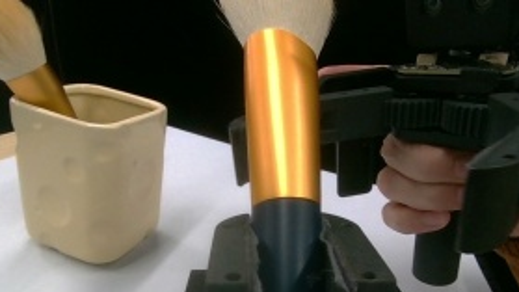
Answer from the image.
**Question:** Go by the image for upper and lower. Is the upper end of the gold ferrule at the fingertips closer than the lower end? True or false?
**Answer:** false

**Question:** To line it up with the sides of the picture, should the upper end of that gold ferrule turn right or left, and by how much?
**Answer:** turn it right by 1 degree

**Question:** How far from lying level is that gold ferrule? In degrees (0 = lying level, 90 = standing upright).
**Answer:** 45 degrees

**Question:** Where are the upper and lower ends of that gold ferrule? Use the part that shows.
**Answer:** [280, 28] and [283, 204]

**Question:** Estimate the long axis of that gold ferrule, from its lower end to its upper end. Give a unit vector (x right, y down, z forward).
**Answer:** [-0.01, -0.92, 0.40]

